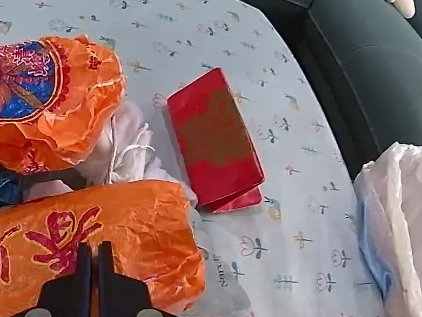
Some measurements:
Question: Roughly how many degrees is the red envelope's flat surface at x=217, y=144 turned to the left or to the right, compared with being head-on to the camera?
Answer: Left by 31°

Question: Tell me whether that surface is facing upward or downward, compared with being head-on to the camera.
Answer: Up

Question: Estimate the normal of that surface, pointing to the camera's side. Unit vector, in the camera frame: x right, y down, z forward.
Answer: [-0.52, -0.17, -0.84]

